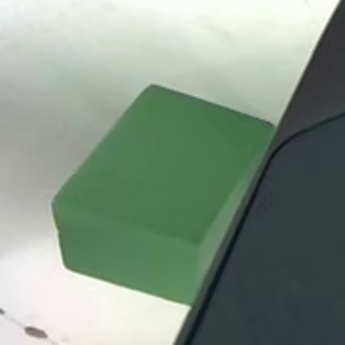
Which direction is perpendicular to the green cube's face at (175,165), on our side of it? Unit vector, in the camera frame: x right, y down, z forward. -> (-0.09, -0.49, -0.87)
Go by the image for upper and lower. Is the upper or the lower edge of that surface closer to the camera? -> Lower.
